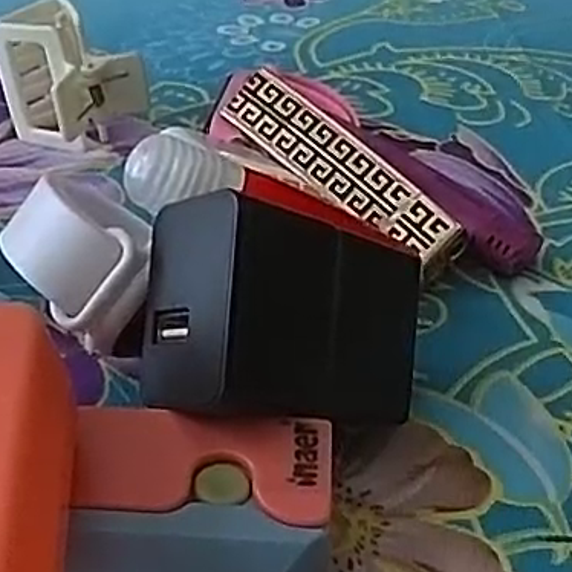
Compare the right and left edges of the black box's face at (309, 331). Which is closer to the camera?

The left edge

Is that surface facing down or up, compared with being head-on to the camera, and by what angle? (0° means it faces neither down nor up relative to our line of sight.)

1° up

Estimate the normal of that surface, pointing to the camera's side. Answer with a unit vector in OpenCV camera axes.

[0.64, -0.05, -0.76]

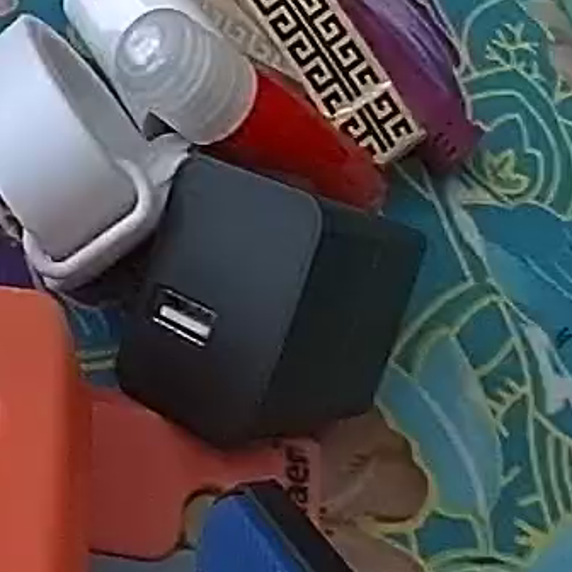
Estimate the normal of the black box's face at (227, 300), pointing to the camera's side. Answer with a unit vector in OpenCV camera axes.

[-0.47, -0.02, -0.88]

